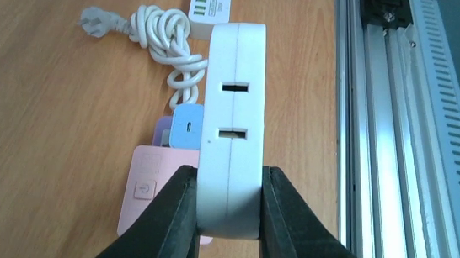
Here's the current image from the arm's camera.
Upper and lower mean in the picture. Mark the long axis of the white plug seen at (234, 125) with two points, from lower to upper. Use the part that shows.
(227, 237) and (240, 23)
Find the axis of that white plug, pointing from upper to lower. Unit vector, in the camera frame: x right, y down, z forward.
x=-0.06, y=0.98, z=-0.16
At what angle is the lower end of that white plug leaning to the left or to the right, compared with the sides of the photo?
to the left by 3°
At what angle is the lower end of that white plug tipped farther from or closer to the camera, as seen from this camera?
closer to the camera by 11°
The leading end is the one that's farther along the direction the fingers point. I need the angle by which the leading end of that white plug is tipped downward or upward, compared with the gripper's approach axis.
upward by 44°
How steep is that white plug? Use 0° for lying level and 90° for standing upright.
16°
